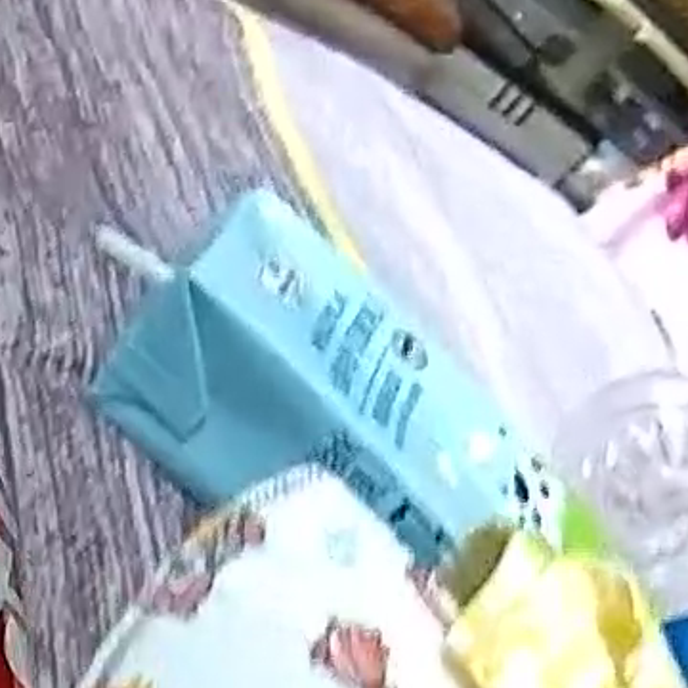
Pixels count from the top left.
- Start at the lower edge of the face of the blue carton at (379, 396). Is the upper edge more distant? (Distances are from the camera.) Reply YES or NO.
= YES
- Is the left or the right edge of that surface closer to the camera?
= Left
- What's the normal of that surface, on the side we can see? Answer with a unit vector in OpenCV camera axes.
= x=0.65, y=-0.60, z=-0.47
